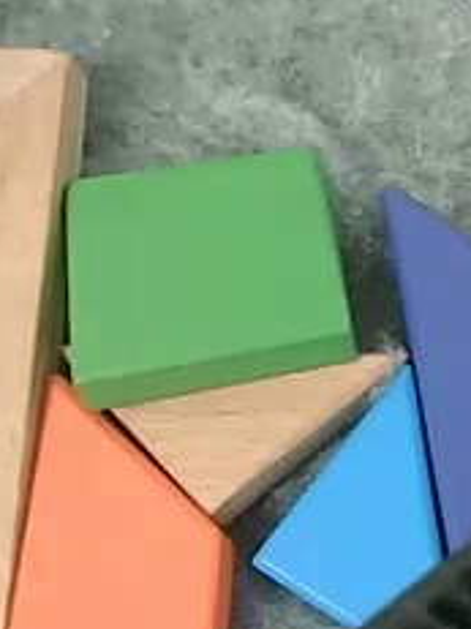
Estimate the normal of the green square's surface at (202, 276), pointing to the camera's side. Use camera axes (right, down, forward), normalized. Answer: (-0.15, -0.44, -0.89)
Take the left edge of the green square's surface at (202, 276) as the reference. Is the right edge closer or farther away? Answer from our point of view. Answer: Closer
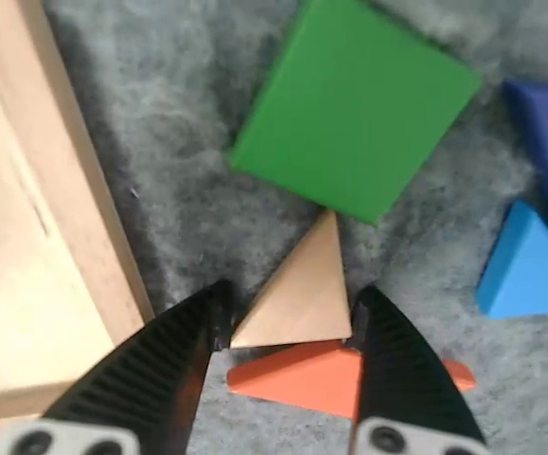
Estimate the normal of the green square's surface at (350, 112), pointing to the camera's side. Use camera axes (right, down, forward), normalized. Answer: (0.07, 0.54, -0.84)
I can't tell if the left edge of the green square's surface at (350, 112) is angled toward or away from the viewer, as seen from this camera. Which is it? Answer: Toward
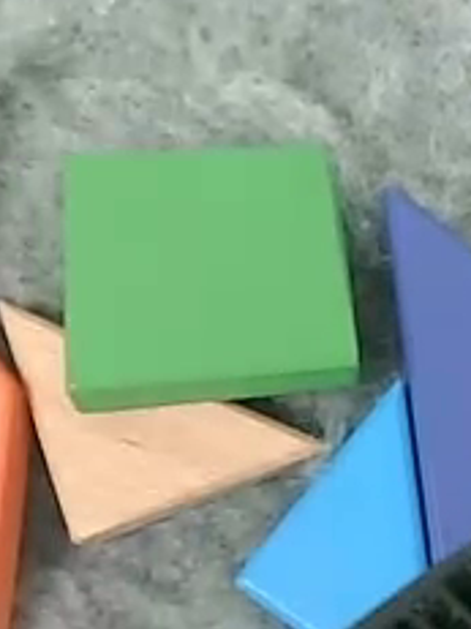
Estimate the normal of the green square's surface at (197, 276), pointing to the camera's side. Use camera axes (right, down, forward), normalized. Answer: (-0.12, -0.37, -0.92)
